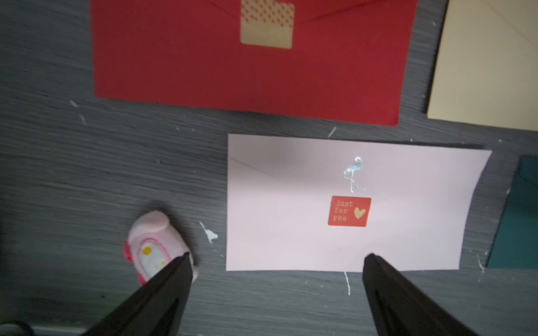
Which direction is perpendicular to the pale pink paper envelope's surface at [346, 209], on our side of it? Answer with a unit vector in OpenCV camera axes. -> (0.06, 0.22, -0.97)
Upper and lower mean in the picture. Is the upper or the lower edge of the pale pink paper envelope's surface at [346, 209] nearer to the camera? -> Upper
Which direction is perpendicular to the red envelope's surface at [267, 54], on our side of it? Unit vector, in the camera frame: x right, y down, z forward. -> (0.06, 0.20, -0.98)
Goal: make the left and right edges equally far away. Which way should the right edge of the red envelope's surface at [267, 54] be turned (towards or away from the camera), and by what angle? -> Turn it 3 degrees towards the camera
